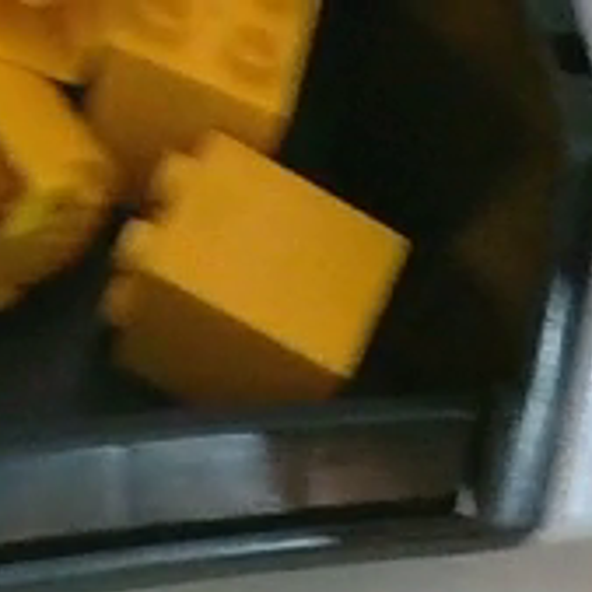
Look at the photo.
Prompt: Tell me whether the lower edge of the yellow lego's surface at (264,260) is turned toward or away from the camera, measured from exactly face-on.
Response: Toward.

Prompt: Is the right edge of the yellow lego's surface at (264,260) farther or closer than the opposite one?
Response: Farther.

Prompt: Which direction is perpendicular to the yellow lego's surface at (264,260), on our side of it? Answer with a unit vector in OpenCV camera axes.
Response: [0.25, -0.51, -0.82]

